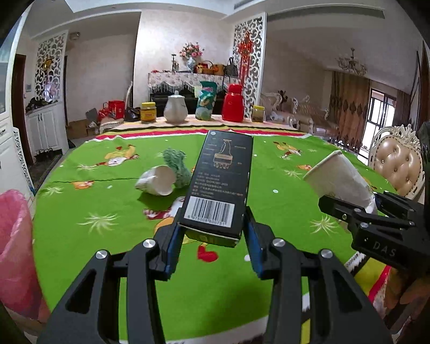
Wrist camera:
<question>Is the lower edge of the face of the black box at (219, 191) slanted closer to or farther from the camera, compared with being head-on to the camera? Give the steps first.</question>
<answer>Normal (right, down, forward): [0.00, -0.53, -0.85]
Result: closer</answer>
